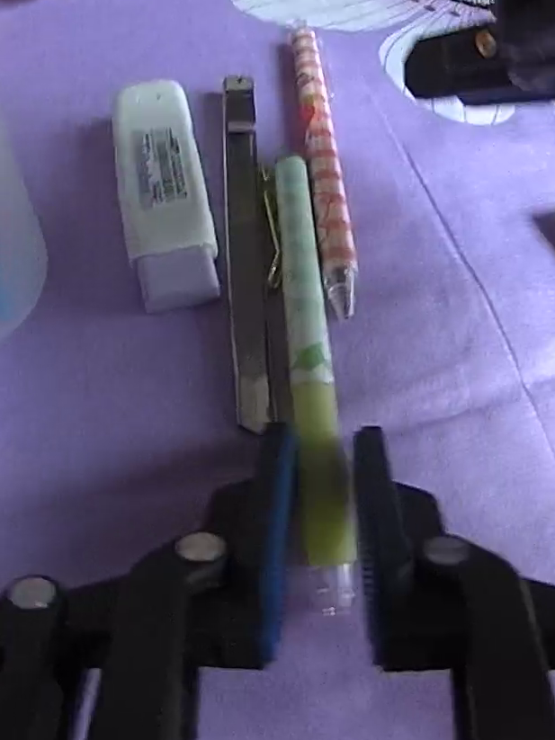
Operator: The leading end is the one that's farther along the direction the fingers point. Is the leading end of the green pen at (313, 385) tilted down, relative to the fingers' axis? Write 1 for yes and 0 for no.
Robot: 0
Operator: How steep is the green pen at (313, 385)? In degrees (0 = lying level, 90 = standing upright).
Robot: 1 degree.
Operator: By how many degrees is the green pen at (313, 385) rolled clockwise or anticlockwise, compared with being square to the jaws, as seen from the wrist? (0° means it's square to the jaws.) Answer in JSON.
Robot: {"direction": "anticlockwise", "degrees": 9}
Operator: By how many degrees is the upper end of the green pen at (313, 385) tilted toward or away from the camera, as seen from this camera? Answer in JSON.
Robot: {"direction": "away", "degrees": 24}
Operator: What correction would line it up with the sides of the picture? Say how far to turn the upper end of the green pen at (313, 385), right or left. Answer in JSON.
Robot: {"turn": "right", "degrees": 6}
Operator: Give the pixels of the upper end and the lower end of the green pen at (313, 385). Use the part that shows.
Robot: (290, 156) and (338, 612)
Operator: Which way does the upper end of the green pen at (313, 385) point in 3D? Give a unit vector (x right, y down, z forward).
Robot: x=-0.07, y=-0.93, z=0.37
